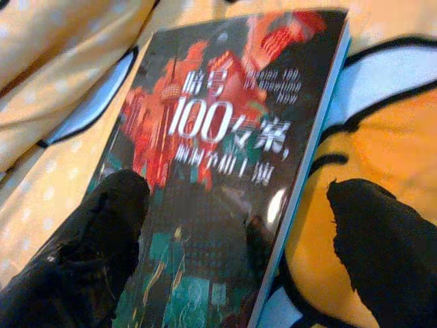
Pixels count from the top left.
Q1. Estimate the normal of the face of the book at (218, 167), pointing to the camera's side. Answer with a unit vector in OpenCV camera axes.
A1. x=-0.52, y=-0.28, z=-0.81

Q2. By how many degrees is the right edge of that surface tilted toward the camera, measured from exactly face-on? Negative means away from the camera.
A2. 33

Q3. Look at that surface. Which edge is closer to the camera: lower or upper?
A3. The lower edge.

